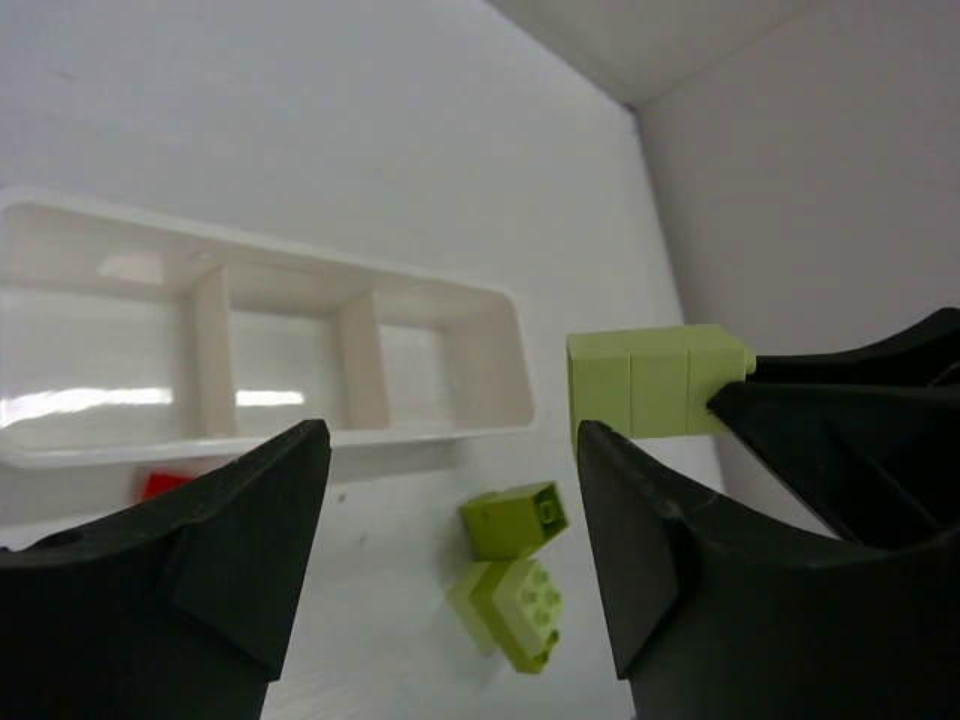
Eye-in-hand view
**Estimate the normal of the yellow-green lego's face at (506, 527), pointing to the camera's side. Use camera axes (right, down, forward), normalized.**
x=-0.62, y=0.08, z=-0.78

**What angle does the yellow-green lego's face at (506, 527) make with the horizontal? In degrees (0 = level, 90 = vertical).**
89°

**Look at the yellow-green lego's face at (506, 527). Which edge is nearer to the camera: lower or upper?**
The upper edge

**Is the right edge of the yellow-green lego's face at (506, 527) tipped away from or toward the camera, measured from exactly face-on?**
Toward

